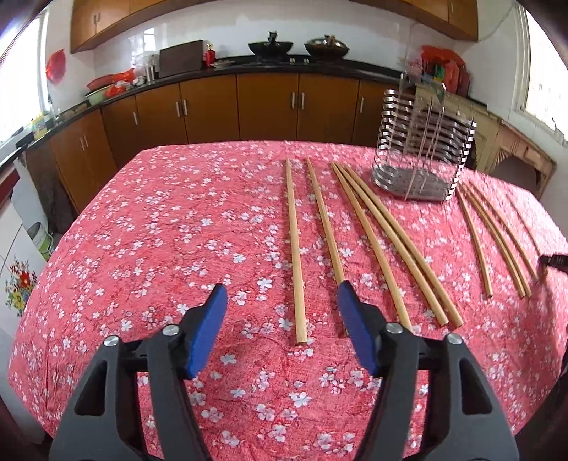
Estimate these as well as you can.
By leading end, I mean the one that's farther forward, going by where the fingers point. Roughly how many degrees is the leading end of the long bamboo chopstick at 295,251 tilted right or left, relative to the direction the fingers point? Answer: 1° left.
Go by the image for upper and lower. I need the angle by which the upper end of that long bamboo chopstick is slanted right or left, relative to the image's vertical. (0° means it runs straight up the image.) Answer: 5° left.
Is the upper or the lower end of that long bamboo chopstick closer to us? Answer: Lower.
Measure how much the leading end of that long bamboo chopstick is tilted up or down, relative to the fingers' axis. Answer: 28° up.
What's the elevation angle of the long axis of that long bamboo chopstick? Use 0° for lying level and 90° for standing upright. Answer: 1°.
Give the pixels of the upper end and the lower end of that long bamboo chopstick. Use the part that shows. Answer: 287,158 and 302,344
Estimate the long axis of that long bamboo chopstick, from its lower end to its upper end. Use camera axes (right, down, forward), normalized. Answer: (-0.02, -0.69, 0.73)
